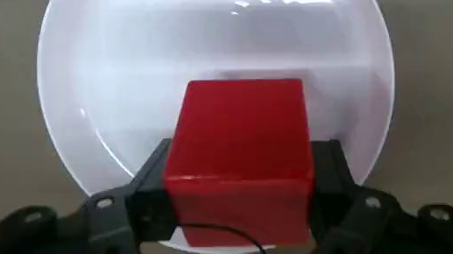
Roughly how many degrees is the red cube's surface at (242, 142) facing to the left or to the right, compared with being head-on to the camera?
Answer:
left by 5 degrees
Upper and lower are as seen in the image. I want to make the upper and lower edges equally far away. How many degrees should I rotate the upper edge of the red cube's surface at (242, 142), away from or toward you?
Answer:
turn it toward me by 42 degrees
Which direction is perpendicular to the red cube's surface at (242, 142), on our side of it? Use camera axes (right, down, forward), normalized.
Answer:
(-0.09, -0.69, -0.71)
